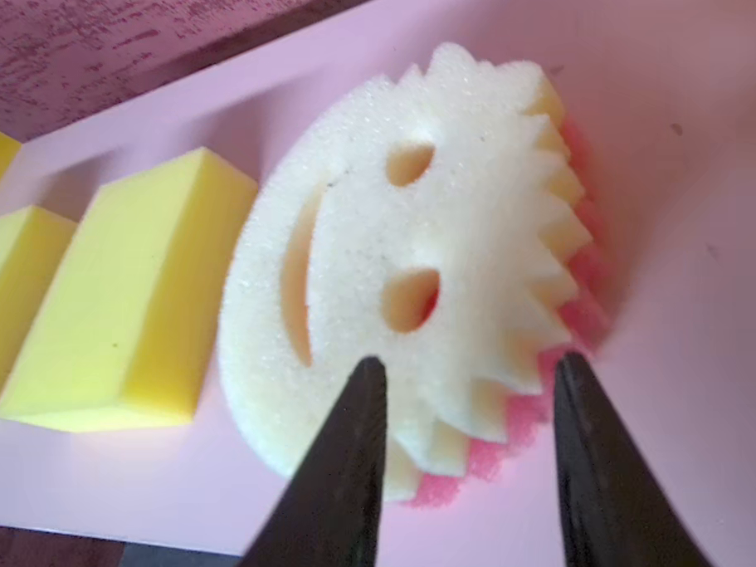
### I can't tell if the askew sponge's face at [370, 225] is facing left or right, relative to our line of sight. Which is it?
left

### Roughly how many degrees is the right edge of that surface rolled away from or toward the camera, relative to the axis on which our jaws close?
toward the camera by 29 degrees

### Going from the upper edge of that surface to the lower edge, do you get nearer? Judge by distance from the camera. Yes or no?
yes

